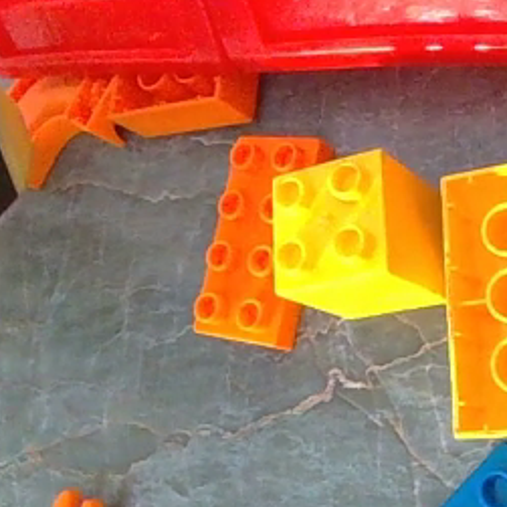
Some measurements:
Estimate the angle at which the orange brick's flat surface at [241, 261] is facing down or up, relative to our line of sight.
14 deg up.
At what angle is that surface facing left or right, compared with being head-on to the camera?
35 deg left.
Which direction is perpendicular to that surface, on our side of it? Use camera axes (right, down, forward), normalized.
(-0.55, -0.21, -0.81)
